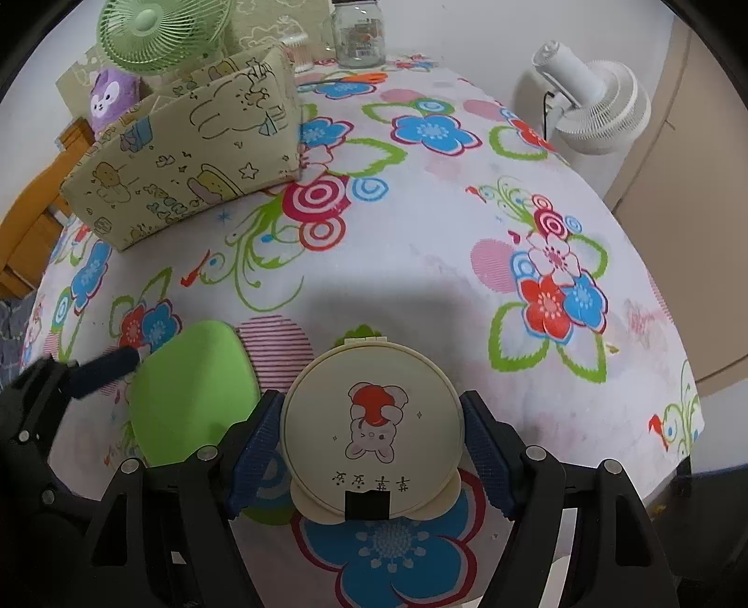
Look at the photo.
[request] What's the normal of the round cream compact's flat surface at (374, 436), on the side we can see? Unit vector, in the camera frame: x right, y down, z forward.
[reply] [-0.03, -0.35, -0.94]
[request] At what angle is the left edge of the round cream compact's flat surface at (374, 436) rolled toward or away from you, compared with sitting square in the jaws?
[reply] 2° away
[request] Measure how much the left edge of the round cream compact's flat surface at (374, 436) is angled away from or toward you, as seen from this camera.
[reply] 1° away
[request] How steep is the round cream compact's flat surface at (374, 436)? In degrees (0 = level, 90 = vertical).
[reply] 7°
